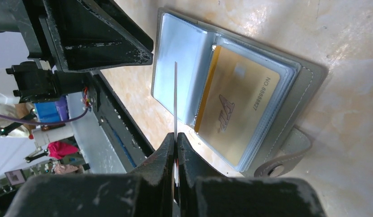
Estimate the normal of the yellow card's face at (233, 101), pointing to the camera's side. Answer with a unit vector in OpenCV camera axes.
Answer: x=-0.75, y=0.25, z=-0.61
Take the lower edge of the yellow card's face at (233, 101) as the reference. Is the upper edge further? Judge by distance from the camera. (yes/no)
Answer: no
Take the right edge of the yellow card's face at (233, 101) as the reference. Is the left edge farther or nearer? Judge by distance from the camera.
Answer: farther
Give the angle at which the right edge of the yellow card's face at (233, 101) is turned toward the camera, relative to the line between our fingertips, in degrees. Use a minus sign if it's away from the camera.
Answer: 50
